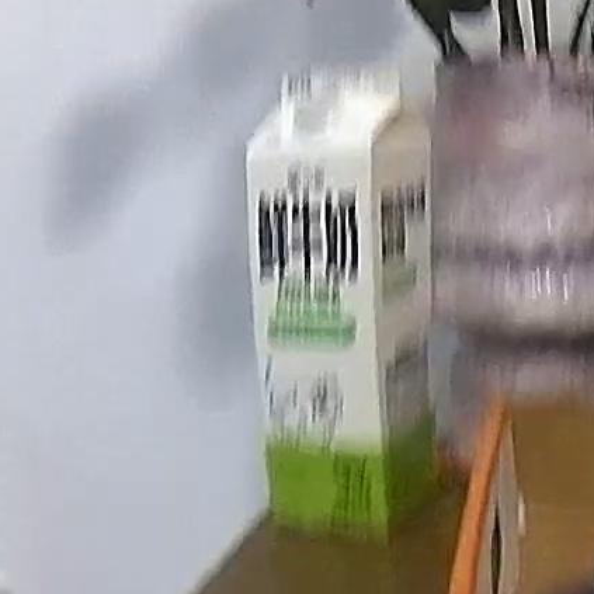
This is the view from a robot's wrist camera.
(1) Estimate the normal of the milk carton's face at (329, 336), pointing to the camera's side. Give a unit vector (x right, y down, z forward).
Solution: [-0.48, 0.20, -0.85]
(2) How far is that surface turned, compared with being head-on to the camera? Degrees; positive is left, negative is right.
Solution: 28
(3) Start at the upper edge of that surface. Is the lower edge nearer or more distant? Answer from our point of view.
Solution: More distant
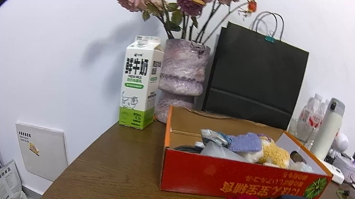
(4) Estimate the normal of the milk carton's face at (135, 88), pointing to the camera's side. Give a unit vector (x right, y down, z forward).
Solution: [-0.24, 0.15, -0.96]
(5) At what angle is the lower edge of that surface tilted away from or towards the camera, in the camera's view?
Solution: 7° away from the camera
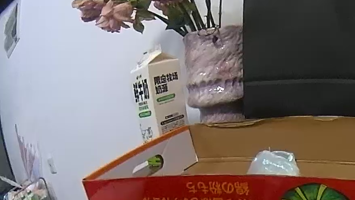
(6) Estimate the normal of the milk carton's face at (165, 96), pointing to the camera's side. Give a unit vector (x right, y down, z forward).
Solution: [0.56, -0.08, -0.83]
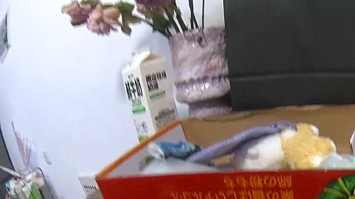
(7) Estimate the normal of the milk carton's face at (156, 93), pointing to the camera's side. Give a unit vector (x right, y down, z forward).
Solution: [0.64, -0.09, -0.76]
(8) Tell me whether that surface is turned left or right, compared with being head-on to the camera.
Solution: Right
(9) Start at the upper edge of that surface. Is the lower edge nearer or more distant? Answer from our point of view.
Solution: Nearer
